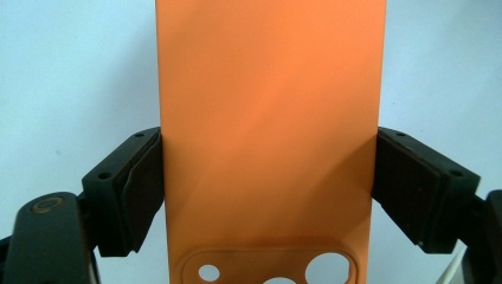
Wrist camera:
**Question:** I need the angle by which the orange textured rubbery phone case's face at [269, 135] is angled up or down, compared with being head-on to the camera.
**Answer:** Down by 7 deg

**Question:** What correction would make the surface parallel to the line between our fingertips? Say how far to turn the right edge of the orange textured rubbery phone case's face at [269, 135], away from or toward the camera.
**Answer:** Turn it toward the camera by 2 deg

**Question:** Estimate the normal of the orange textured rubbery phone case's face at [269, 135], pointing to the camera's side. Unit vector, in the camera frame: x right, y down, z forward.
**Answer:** [0.03, 0.14, -0.99]

